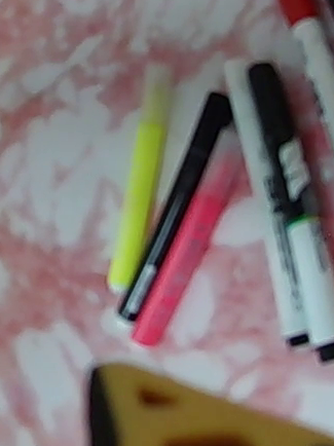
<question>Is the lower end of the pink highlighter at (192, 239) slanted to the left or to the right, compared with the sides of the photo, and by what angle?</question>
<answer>24° left</answer>
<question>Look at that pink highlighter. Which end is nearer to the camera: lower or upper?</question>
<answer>upper</answer>
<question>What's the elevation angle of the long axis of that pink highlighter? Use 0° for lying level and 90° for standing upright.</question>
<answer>2°</answer>
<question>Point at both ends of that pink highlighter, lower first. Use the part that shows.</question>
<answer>(141, 344) and (238, 130)</answer>
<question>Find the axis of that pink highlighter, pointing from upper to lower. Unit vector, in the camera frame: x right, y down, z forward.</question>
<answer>x=-0.37, y=0.88, z=0.30</answer>
